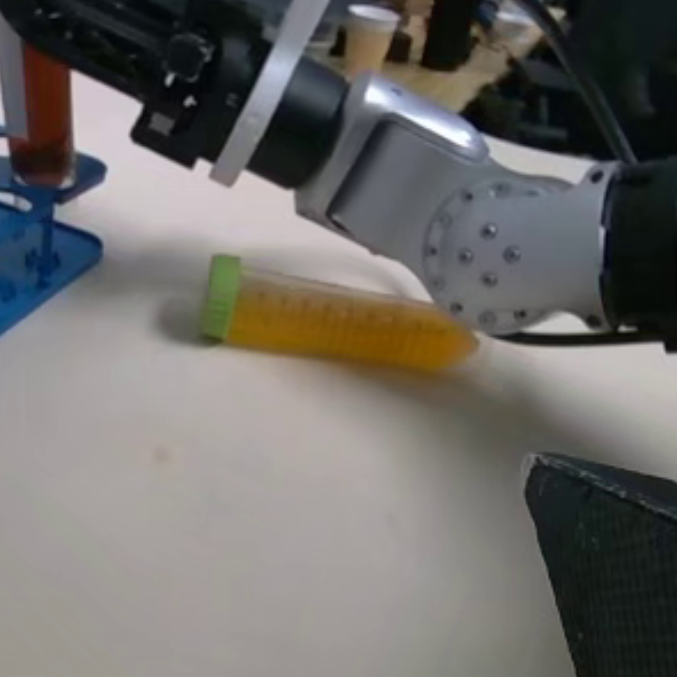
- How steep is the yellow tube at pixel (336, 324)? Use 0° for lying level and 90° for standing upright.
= 3°.
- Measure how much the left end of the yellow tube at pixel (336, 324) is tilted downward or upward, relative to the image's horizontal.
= Upward by 10°.
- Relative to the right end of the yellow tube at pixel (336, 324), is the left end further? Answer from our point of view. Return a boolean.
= False
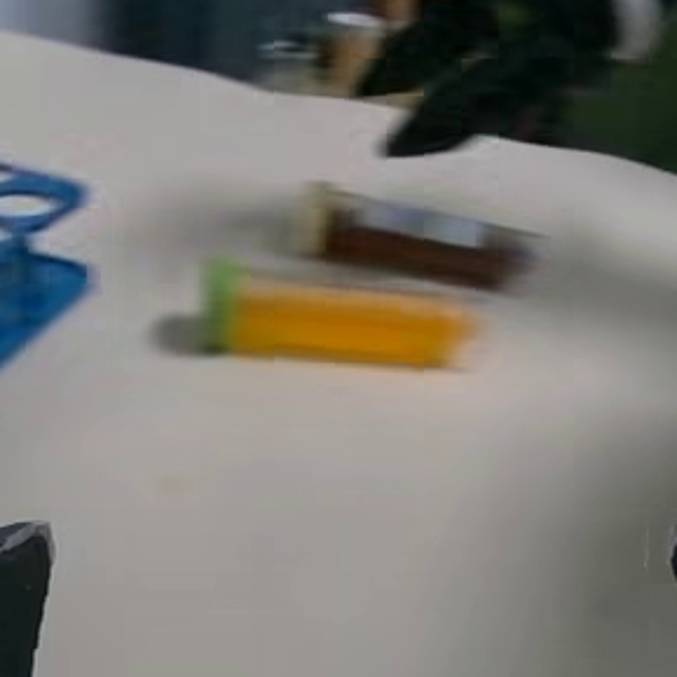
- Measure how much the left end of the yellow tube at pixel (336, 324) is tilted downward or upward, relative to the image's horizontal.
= Upward by 6°.
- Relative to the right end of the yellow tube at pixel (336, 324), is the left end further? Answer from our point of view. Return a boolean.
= False
